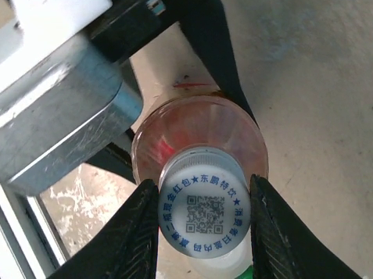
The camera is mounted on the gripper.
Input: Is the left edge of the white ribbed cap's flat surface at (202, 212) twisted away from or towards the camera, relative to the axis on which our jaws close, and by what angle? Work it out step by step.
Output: Normal (right, down, forward): [-0.04, 0.23, -0.97]
Line between the fingertips: [1.00, 0.00, -0.07]
Result: 1° towards the camera
